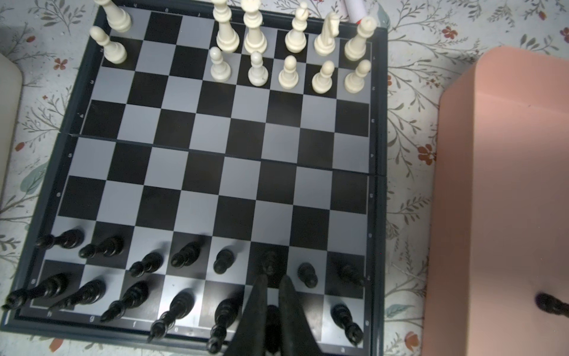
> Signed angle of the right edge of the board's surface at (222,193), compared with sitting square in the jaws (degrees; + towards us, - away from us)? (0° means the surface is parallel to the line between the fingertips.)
-2
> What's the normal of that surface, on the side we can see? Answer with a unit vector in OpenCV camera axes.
x=0.08, y=-0.16, z=-0.98
